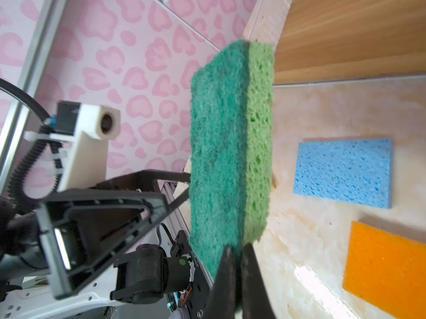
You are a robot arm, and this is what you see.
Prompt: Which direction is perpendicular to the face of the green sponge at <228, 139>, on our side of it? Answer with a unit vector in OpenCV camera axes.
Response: [-0.92, 0.04, -0.40]

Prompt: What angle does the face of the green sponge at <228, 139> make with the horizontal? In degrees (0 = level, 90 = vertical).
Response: 19°

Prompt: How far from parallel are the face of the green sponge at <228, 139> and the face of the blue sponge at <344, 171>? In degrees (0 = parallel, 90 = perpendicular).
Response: 19°

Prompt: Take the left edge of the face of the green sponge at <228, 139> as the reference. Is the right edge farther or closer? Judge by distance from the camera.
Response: closer

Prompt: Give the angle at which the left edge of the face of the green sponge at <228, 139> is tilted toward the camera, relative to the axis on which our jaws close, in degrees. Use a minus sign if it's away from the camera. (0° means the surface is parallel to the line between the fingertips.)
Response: -60

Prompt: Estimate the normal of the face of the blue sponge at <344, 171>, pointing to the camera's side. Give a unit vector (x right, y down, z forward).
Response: [-0.81, -0.24, -0.53]

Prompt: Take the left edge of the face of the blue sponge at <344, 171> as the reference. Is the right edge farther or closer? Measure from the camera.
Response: closer

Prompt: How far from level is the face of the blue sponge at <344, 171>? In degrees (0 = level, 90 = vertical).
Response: 0°

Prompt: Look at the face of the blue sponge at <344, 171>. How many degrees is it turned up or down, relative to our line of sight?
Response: 12° up

